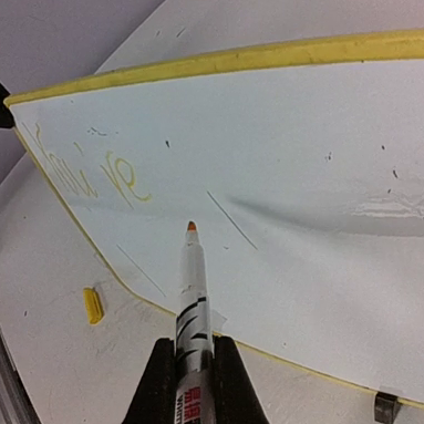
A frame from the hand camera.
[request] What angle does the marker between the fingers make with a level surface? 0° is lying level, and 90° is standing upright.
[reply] 23 deg
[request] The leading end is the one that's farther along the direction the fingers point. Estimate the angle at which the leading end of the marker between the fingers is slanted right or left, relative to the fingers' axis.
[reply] 0 deg
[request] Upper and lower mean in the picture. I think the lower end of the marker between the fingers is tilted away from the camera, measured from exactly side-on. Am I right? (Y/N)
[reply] N
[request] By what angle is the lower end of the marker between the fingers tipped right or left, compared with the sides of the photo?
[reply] 0 deg
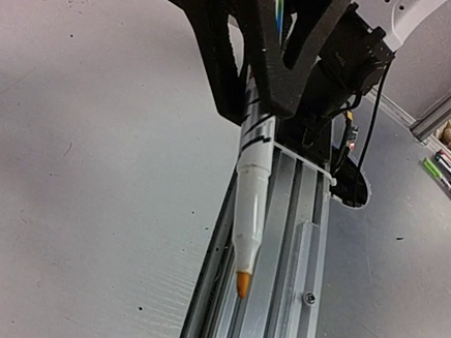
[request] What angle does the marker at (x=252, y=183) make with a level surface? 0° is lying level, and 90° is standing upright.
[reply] 19 deg
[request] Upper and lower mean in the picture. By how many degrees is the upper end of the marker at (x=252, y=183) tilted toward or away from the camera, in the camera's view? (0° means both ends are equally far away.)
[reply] Away from the camera by 22 deg
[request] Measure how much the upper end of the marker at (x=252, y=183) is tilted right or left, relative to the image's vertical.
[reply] Right by 5 deg
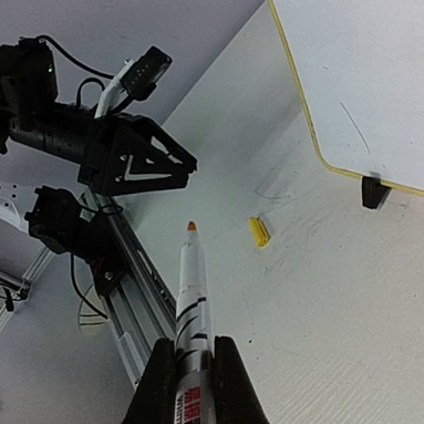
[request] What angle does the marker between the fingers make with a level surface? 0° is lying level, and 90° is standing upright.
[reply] 12 deg
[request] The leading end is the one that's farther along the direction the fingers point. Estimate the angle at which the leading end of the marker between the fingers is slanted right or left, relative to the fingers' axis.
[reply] 0 deg
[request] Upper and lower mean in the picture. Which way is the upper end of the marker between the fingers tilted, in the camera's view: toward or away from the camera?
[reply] Away from the camera
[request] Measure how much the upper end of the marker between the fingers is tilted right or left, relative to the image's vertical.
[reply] 0 deg
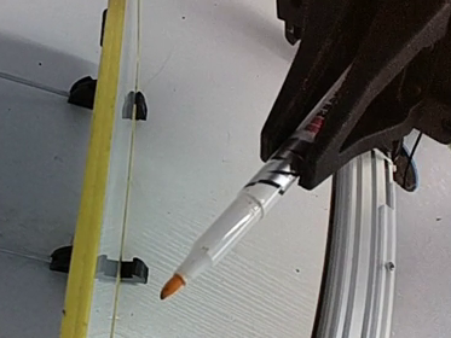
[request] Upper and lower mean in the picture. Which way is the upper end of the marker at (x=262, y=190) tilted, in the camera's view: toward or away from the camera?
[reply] Away from the camera
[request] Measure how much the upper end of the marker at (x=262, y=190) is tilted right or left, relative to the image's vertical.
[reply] Right by 39 deg
